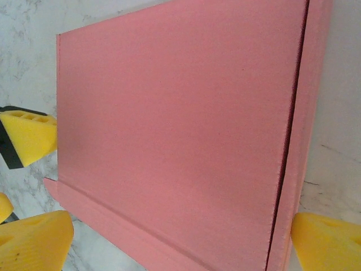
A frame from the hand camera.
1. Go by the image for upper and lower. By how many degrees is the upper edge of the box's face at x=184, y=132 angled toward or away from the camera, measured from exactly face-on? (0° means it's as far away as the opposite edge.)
toward by 2 degrees
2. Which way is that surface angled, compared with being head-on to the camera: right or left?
left
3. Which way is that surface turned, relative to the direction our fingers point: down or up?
up
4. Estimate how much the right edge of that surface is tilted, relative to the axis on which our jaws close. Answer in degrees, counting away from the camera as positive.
-38
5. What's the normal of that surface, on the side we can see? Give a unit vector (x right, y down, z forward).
[-0.63, 0.03, -0.78]
